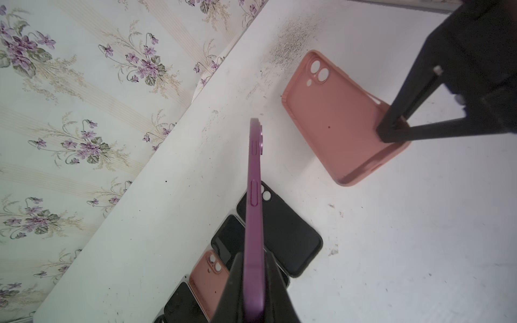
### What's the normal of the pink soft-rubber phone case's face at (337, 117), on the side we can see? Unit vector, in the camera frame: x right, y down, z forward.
[-0.80, 0.07, -0.60]

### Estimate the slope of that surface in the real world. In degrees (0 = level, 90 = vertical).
36 degrees

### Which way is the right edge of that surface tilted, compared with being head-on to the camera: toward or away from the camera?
Toward the camera

